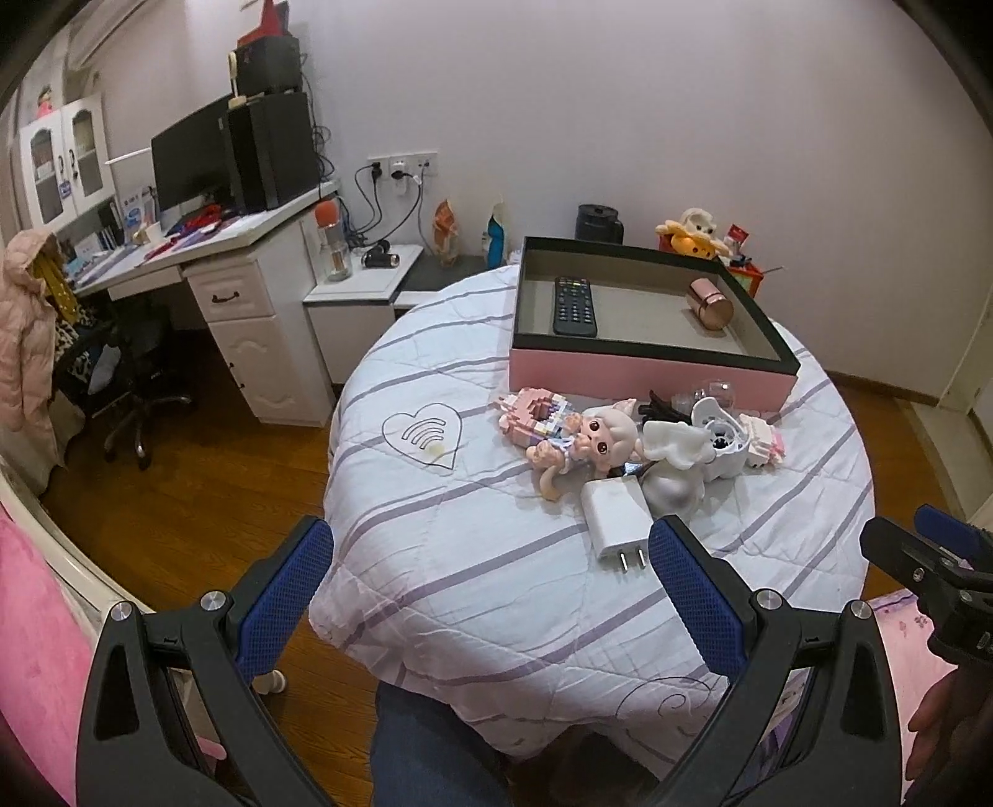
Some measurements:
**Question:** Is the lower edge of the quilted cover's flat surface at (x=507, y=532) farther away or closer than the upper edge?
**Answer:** closer

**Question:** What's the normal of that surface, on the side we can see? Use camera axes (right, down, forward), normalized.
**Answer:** (-0.02, -0.70, -0.71)

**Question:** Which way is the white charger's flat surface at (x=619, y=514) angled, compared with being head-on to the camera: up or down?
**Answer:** up

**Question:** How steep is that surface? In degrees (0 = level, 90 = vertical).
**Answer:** 1 degree

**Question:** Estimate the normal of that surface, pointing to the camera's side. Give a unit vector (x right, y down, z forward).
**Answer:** (-0.02, -0.70, -0.71)

